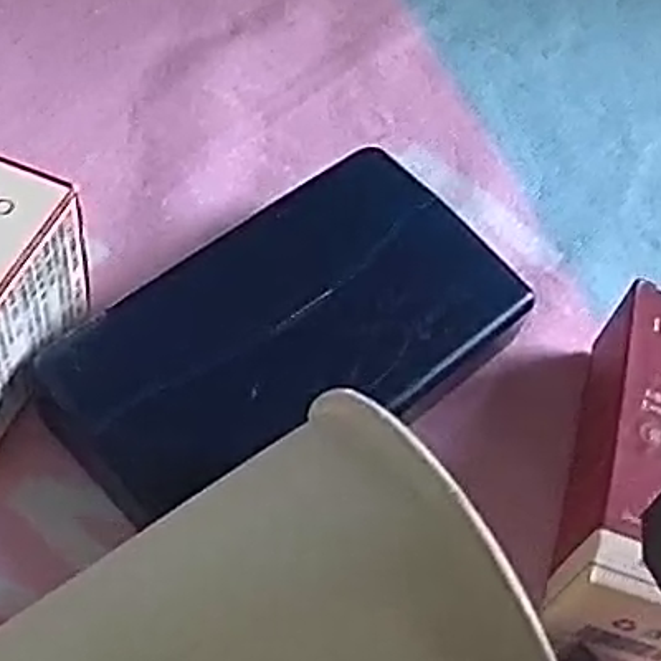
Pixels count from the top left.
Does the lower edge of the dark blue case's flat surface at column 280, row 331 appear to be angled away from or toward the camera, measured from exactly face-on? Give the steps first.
Normal (right, down, forward): x=0.17, y=-0.50, z=-0.85
Result: toward the camera
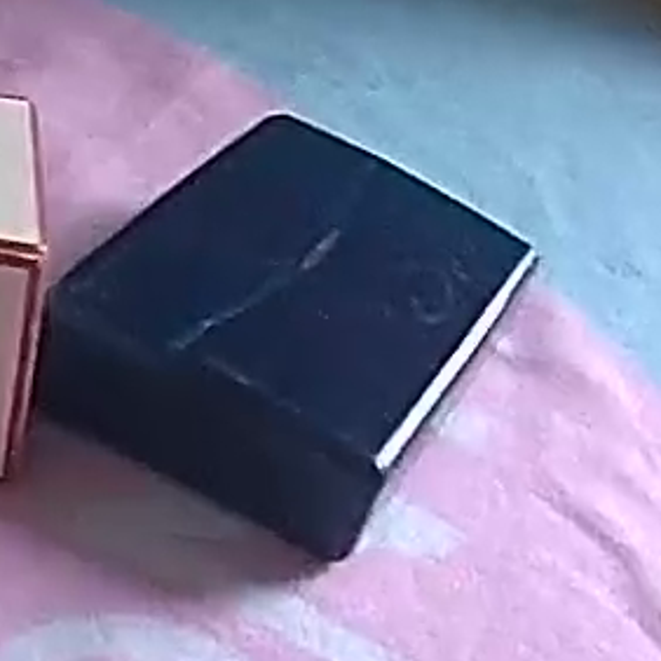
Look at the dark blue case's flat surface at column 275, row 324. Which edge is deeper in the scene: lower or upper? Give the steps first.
Normal (right, down, forward): x=0.33, y=-0.77, z=-0.54
Result: the upper edge
